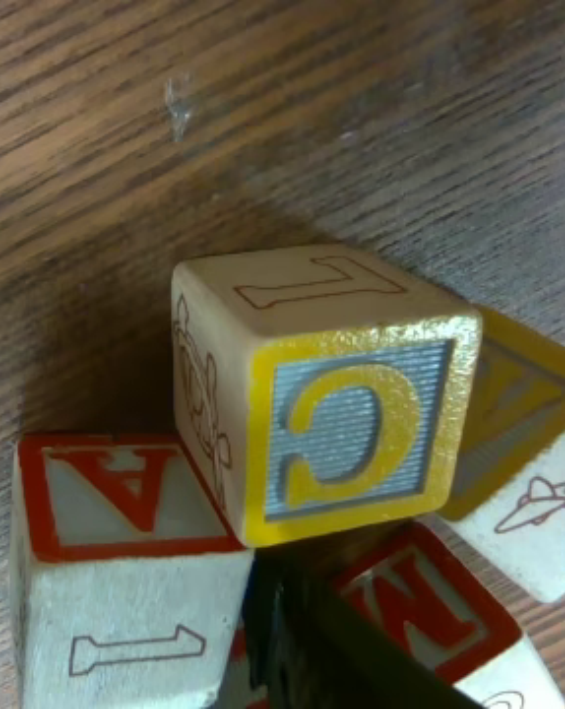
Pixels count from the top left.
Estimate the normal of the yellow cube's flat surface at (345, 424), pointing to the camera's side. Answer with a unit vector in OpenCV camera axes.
[0.41, 0.41, -0.82]
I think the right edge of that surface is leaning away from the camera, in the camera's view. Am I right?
yes
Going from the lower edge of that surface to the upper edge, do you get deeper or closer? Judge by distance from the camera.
closer
